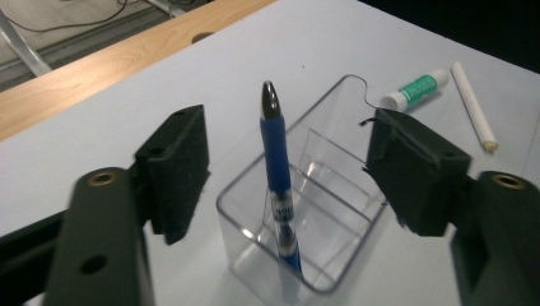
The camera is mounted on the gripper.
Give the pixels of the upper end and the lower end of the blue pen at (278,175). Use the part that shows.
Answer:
(267,82) and (291,273)
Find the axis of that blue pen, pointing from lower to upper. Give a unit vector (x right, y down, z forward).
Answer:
[-0.12, -0.90, -0.41]
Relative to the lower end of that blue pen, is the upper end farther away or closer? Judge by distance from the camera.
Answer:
Closer.
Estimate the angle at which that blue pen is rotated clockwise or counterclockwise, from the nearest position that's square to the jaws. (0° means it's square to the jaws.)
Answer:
7 degrees counterclockwise.
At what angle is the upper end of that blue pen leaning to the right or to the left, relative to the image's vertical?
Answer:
7 degrees to the left.
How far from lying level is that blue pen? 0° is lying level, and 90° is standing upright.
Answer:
59 degrees.
